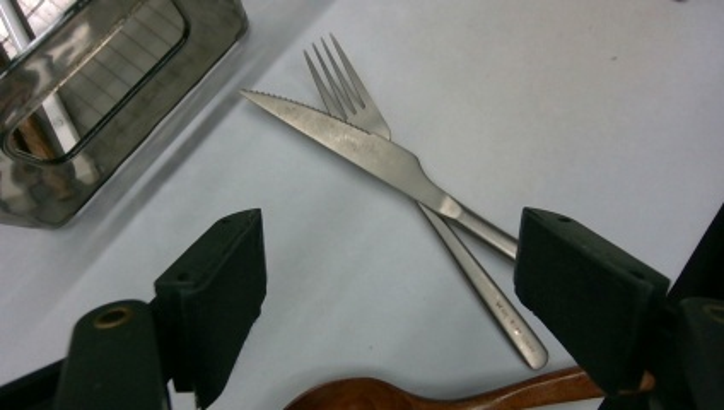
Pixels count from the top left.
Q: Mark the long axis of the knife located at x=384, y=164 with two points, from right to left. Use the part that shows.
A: x=521, y=249 and x=246, y=80
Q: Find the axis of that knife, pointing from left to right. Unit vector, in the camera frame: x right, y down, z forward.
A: (0.85, 0.53, -0.02)
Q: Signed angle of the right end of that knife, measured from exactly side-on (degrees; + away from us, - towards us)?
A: -1
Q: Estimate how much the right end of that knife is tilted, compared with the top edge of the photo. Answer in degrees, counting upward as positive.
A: -32
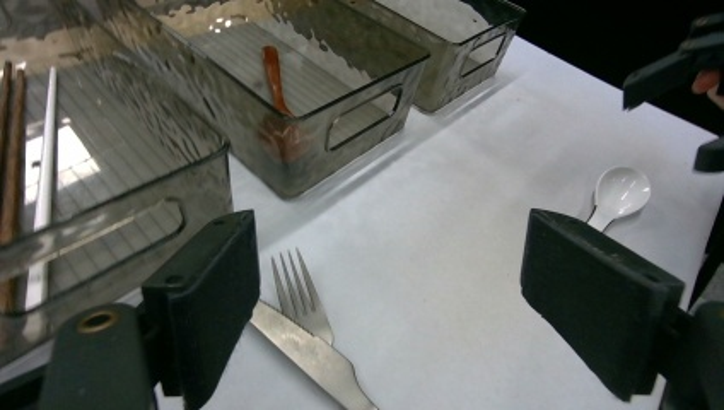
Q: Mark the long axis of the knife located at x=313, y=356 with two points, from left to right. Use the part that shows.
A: x=253, y=308 and x=377, y=408
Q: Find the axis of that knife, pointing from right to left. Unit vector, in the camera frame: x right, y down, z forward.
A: (-0.81, -0.56, 0.18)
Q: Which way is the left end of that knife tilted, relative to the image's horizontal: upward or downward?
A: Upward
